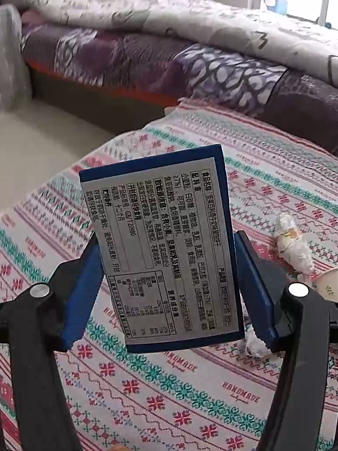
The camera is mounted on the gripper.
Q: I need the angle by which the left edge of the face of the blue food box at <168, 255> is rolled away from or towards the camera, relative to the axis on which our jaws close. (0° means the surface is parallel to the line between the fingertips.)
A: Away from the camera by 4°.
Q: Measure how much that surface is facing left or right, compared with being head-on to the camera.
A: Left by 3°.
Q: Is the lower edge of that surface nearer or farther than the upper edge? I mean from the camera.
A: Farther.
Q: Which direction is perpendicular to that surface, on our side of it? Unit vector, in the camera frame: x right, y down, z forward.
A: [-0.06, 0.29, -0.96]
